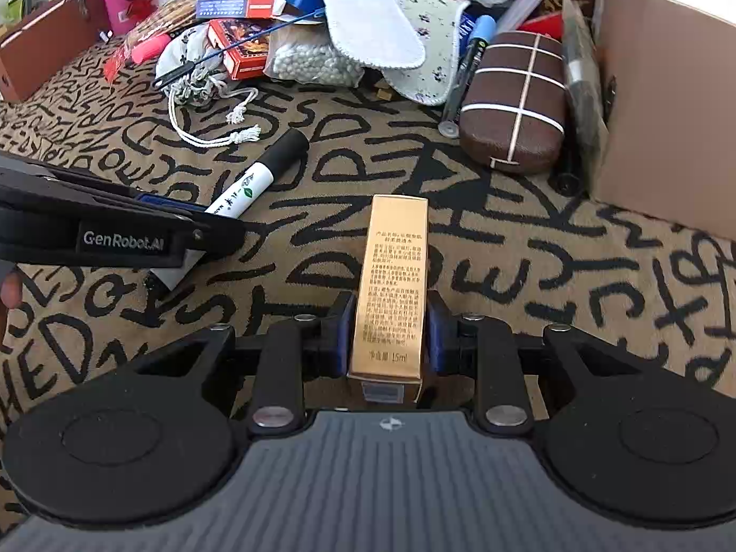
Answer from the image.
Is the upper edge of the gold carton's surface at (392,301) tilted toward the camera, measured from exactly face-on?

nope

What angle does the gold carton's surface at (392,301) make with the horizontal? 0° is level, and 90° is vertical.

5°

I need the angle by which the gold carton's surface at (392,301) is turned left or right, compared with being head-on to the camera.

0°

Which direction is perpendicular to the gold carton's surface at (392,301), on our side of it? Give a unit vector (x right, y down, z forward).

x=-0.06, y=-0.50, z=-0.87

